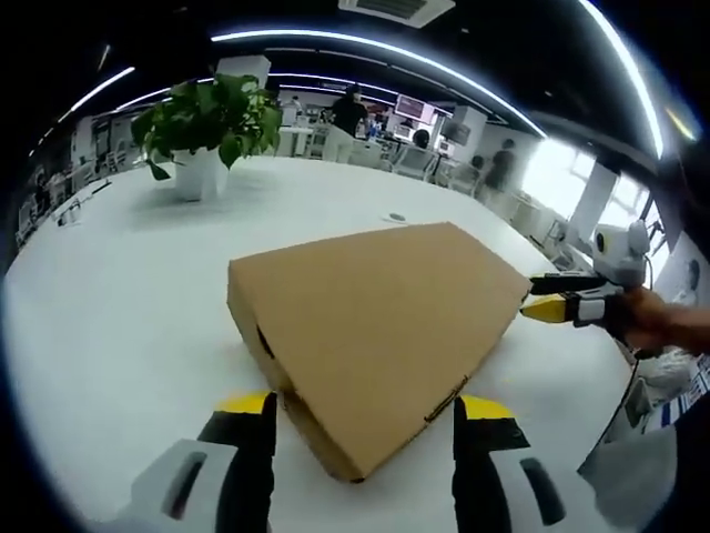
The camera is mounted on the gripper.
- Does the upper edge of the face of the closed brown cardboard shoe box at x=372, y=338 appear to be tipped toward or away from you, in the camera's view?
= Away
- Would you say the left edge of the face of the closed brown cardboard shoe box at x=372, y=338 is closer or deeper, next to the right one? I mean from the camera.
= Closer
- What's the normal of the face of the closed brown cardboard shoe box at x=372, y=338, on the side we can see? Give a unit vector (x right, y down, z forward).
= x=0.20, y=-0.80, z=-0.57
